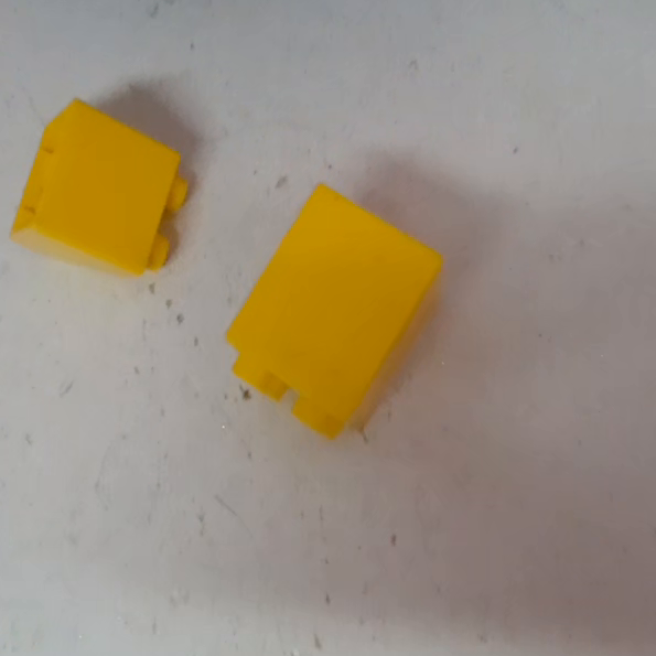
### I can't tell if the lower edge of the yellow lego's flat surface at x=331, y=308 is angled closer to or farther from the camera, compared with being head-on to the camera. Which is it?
Closer

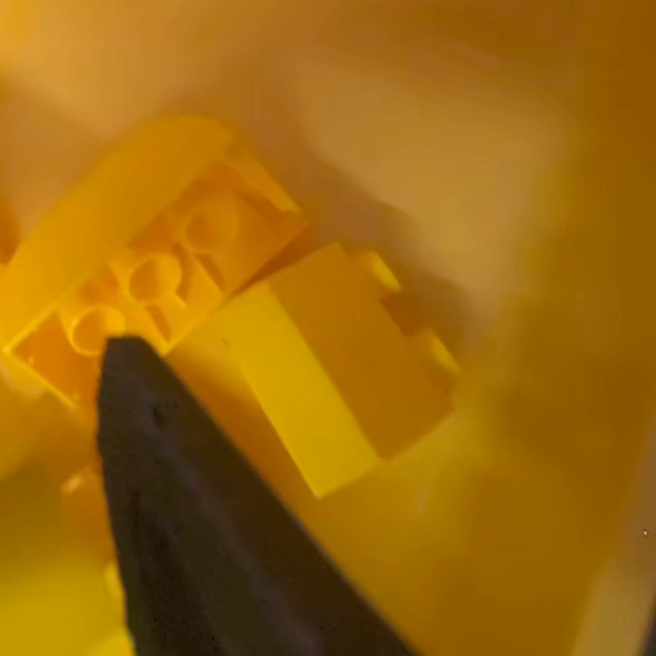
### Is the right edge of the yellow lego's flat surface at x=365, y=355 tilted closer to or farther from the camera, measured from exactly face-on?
Farther

